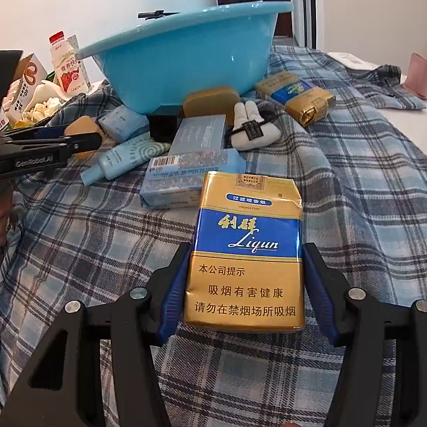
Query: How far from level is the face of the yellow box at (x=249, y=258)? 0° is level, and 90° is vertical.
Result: 10°
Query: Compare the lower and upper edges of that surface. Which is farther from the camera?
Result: The upper edge
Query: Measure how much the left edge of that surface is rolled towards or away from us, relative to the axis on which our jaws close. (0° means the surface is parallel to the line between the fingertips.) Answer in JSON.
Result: {"direction": "towards", "degrees": 4}
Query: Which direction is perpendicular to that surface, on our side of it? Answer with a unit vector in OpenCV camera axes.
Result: (-0.04, -0.55, -0.84)
